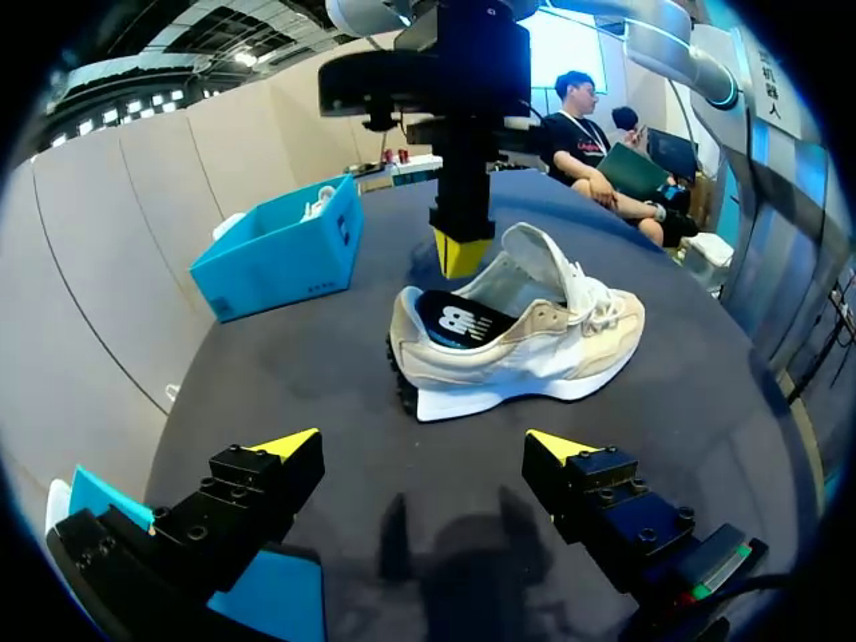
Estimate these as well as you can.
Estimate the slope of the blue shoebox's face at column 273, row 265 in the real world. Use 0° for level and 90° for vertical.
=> 89°
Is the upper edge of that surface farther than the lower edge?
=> no
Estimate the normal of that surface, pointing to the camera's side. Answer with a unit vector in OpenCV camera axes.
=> [0.13, 0.66, -0.74]
